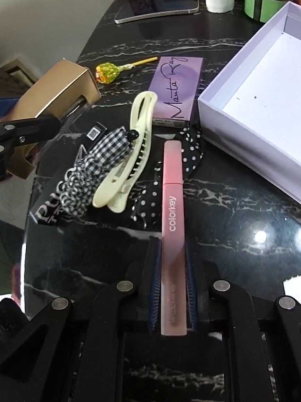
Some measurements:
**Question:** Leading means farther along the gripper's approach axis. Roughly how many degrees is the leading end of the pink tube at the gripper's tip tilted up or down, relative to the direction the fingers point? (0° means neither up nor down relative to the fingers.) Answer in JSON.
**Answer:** {"direction": "up", "degrees": 40}

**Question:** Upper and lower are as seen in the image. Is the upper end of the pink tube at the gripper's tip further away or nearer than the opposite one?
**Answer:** Further away

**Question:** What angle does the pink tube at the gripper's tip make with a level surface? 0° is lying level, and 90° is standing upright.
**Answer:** 20°

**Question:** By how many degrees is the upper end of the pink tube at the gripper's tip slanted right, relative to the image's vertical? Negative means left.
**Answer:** -1

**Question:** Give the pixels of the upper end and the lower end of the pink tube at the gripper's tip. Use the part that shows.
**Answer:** (x=172, y=140) and (x=174, y=335)

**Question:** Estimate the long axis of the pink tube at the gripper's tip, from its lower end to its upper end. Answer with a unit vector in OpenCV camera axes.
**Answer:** [0.05, -0.85, 0.52]

